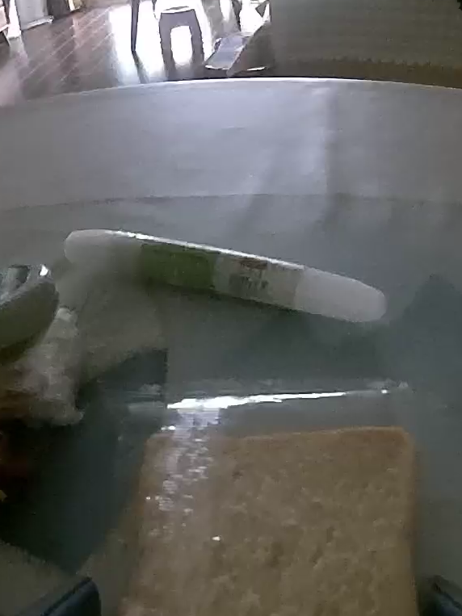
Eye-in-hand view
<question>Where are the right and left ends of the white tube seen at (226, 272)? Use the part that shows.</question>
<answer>(385, 311) and (65, 241)</answer>
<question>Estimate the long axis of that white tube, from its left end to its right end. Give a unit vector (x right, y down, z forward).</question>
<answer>x=0.92, y=0.23, z=-0.32</answer>
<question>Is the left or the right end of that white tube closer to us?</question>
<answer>the right end</answer>
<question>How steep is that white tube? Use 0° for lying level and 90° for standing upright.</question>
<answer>3 degrees</answer>
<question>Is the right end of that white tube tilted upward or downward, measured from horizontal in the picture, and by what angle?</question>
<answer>downward by 12 degrees</answer>
